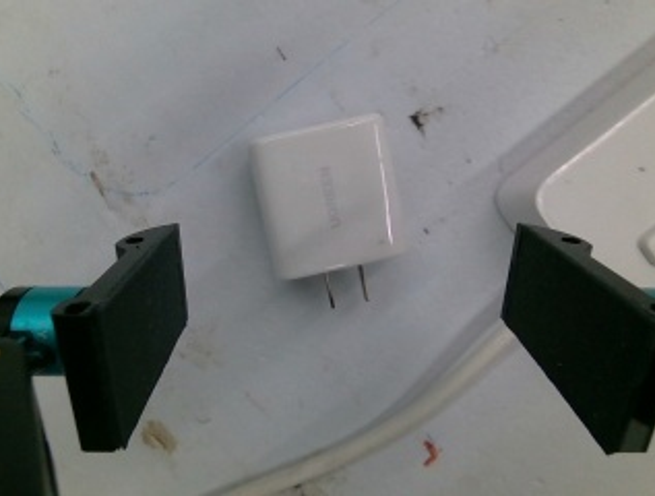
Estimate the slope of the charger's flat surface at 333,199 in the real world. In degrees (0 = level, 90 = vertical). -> 2 deg
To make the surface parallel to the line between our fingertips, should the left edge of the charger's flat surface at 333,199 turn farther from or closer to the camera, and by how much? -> turn it 1 deg farther from the camera
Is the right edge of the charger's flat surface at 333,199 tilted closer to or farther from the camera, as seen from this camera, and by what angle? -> 5 deg farther from the camera
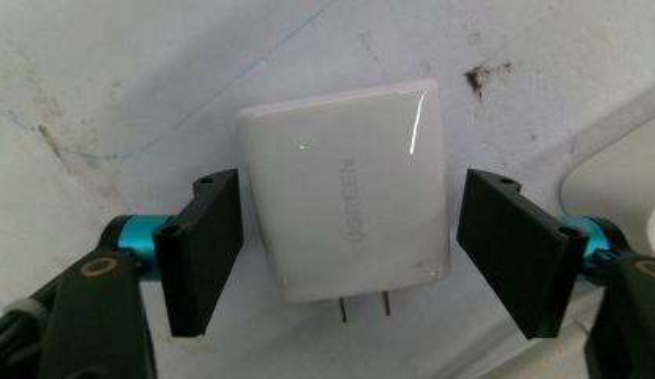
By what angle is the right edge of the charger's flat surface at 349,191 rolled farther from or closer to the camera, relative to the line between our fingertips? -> 1 deg farther from the camera
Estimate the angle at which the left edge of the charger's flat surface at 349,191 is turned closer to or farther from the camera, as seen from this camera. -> 5 deg closer to the camera
